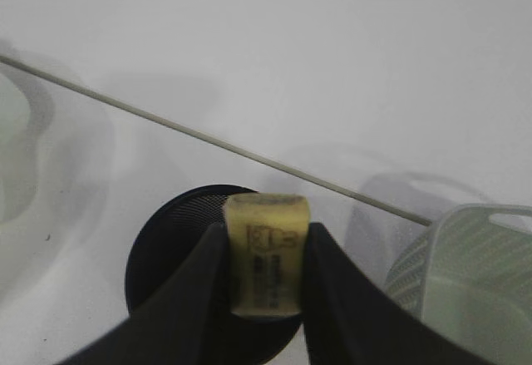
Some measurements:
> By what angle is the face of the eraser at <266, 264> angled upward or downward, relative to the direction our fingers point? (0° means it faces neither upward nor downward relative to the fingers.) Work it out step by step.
Normal (right, down, forward): (0.02, 0.41, -0.91)
Fingers: (-0.02, -0.49, 0.87)
Result: Up by 5 deg.
